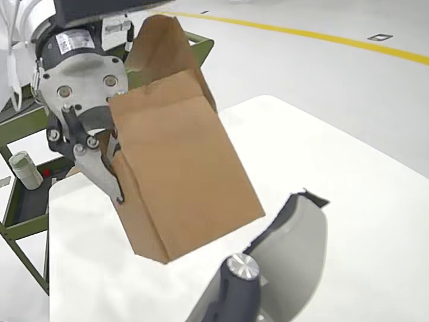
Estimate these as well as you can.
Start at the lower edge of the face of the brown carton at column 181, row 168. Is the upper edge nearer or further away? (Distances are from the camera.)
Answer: further away
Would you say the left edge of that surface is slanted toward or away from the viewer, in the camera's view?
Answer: toward
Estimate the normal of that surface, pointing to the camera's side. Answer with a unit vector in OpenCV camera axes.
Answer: x=0.44, y=-0.24, z=-0.87
